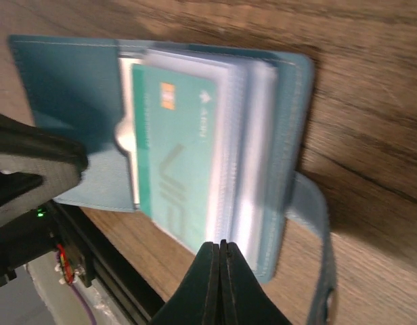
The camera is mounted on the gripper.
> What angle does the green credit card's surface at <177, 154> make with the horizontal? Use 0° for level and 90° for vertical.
1 degree
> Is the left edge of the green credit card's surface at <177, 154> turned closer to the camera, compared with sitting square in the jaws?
nope
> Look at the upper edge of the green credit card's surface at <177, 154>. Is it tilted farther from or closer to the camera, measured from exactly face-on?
closer to the camera
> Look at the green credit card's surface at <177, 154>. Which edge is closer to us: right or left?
the right edge
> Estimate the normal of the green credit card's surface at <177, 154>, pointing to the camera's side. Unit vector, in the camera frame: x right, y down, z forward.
x=-0.67, y=0.29, z=-0.68
